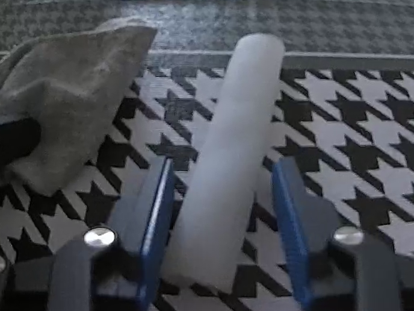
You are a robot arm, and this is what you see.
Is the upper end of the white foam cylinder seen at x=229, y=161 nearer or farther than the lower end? Farther.
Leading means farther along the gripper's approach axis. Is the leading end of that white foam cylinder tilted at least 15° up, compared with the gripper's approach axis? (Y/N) Y
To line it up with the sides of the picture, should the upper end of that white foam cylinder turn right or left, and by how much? Turn it 16° left.
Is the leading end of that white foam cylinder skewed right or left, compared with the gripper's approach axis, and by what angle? 17° right.
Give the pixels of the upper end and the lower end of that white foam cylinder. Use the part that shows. x=263, y=33 and x=192, y=287
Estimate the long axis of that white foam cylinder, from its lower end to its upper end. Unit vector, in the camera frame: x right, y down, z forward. x=0.27, y=-0.85, z=0.45
